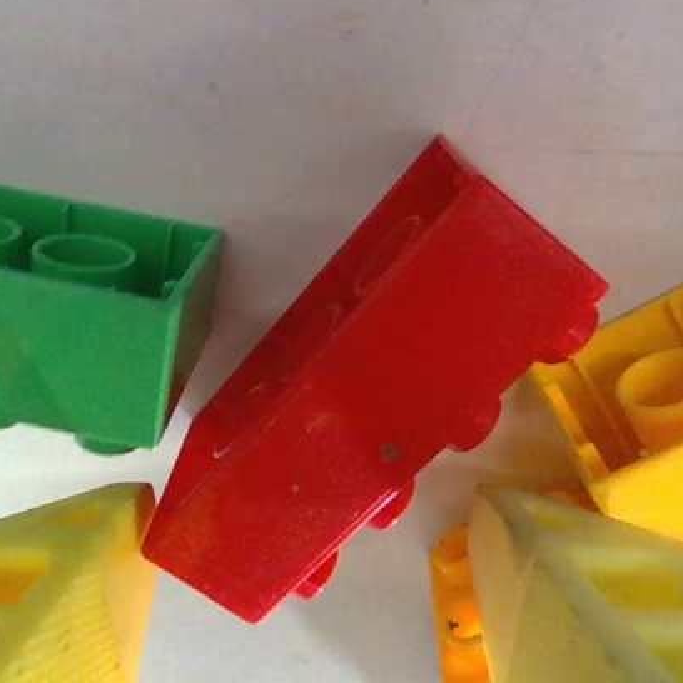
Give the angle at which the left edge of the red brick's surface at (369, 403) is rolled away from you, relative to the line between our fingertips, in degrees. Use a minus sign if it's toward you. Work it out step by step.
Normal (right, down, forward): x=-0.04, y=0.42, z=-0.91
Line between the fingertips: x=1.00, y=0.00, z=0.04
Result: 4
